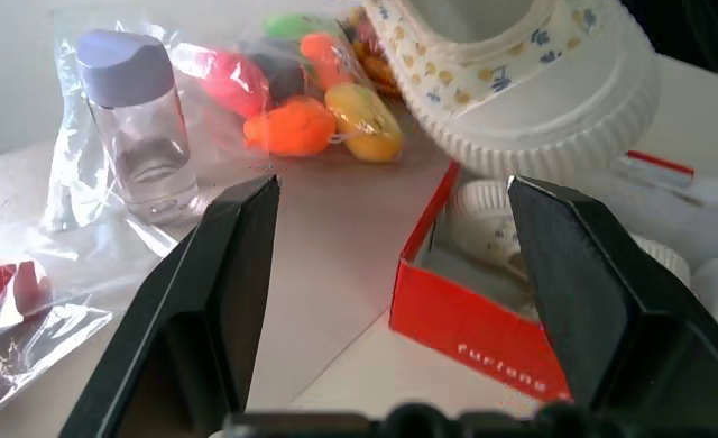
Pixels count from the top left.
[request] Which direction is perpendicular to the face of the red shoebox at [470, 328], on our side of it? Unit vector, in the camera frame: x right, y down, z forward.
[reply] x=-0.46, y=0.66, z=-0.59
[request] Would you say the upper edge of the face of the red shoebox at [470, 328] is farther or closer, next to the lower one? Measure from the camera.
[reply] Closer
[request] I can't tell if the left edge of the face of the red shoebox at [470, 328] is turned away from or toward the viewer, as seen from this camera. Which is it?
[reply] Away from the viewer
